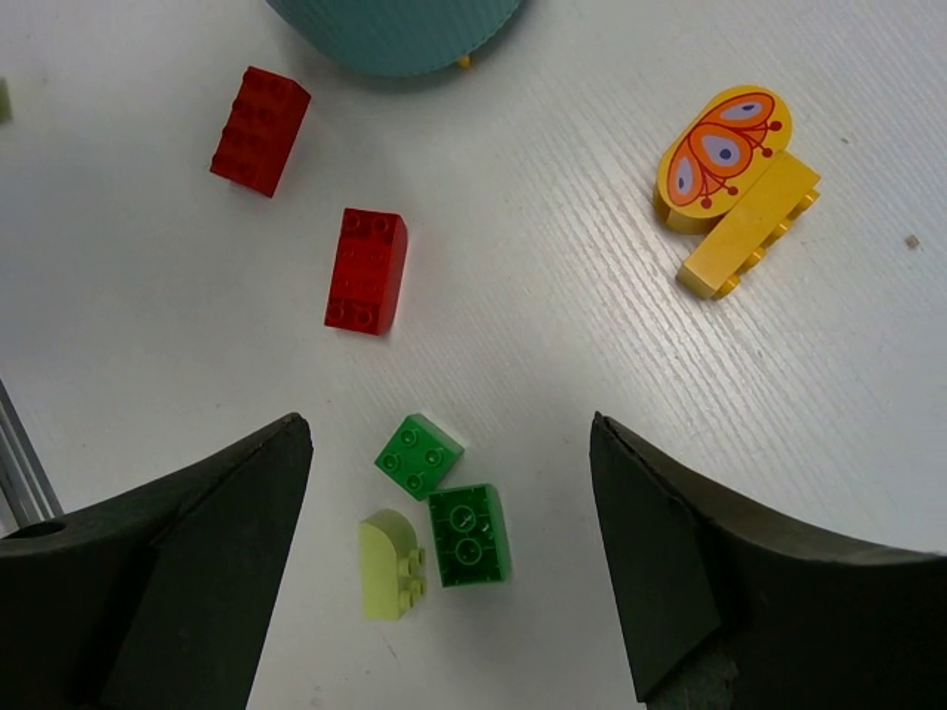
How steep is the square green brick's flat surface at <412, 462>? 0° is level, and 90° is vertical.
2°

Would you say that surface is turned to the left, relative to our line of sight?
yes

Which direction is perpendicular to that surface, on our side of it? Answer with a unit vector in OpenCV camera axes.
[-0.21, -0.07, -0.97]

